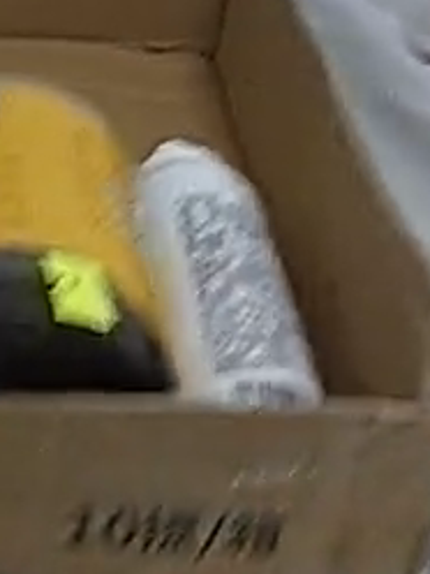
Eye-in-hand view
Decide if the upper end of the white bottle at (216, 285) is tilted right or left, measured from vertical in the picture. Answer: Left
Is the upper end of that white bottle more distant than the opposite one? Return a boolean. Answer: True
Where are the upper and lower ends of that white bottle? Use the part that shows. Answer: (156, 147) and (273, 424)
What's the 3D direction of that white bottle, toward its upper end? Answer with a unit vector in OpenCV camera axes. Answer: x=-0.25, y=-0.58, z=0.77
